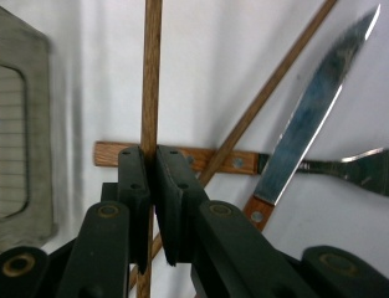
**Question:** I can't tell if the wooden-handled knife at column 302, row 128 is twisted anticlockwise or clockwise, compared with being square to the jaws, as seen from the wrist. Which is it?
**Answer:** Clockwise

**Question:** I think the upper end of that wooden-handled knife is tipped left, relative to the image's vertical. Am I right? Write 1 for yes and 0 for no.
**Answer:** 0

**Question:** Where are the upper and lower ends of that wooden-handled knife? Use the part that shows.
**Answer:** column 369, row 5 and column 251, row 224

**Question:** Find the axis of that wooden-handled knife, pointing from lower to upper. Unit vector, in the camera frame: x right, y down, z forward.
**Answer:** (0.42, -0.91, -0.04)

